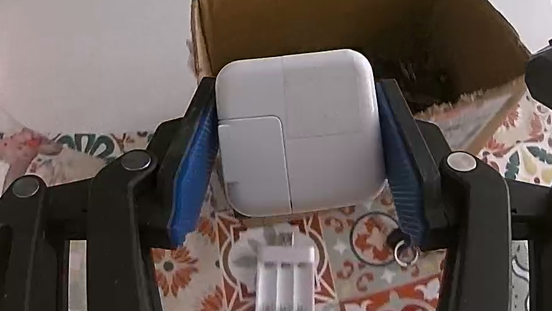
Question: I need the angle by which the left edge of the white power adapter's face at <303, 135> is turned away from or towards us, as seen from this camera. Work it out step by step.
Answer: Normal (right, down, forward): (-0.01, 0.12, -0.99)
Result: towards by 4°

